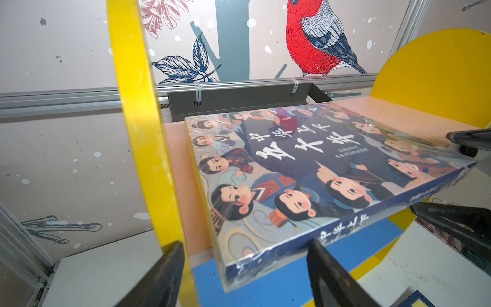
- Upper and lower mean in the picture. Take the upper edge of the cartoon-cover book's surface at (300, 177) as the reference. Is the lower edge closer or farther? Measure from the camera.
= Closer
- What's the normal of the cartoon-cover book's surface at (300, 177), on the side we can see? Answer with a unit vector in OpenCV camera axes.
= x=0.05, y=-0.85, z=-0.53
